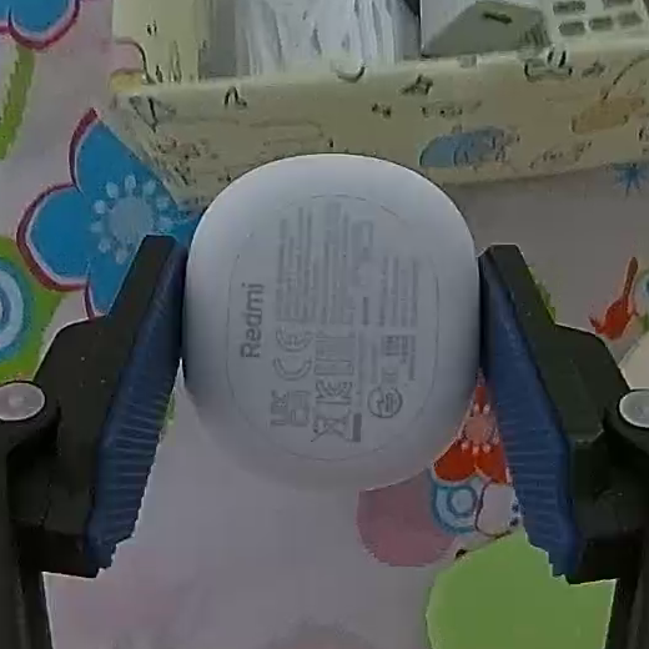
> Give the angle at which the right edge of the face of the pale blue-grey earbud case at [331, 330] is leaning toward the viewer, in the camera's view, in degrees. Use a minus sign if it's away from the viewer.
1
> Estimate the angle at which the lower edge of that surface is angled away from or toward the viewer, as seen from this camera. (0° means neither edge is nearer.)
Away by 2°.
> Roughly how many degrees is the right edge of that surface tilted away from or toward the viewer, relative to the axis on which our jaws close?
Toward by 2°.
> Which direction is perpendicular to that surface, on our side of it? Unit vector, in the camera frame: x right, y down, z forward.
x=-0.02, y=0.03, z=-1.00
